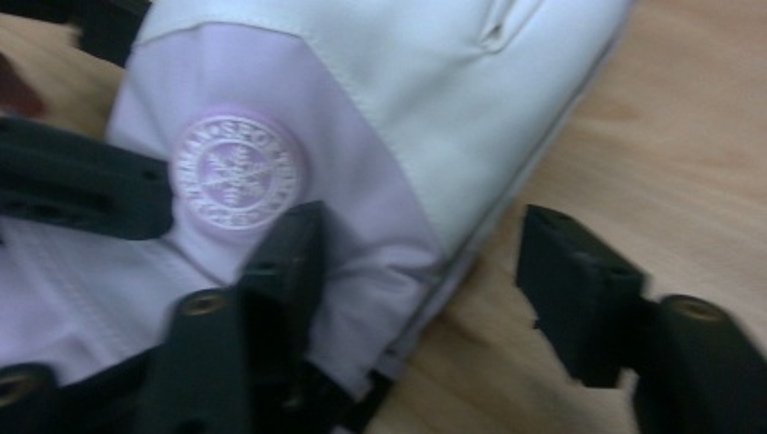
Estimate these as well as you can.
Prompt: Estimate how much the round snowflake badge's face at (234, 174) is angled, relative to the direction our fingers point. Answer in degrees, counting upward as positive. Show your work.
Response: Normal (right, down, forward): x=0.11, y=0.26, z=-0.96
Fingers: x=-0.01, y=-0.31, z=0.95
Result: 3

